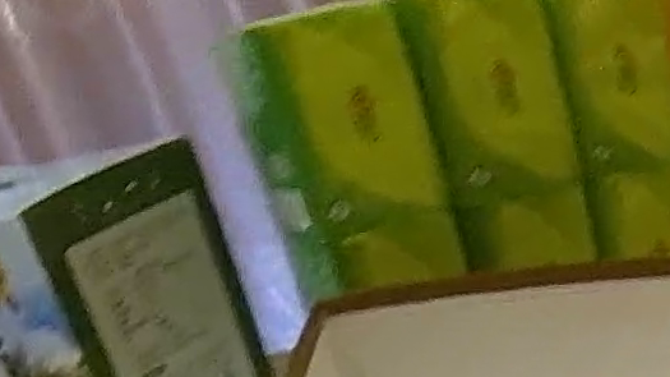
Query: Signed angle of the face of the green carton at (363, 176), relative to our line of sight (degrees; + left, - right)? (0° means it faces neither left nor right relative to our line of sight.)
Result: -17
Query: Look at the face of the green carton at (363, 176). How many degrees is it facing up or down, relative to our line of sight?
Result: Down by 5 deg
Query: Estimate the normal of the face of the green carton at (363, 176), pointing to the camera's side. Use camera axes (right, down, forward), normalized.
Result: (0.27, 0.10, -0.96)
